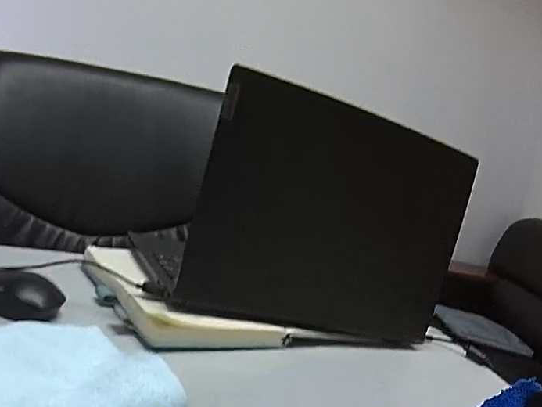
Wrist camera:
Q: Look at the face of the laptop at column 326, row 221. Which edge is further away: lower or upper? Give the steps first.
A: Normal (right, down, forward): x=0.43, y=0.20, z=-0.88
Result: The lower edge
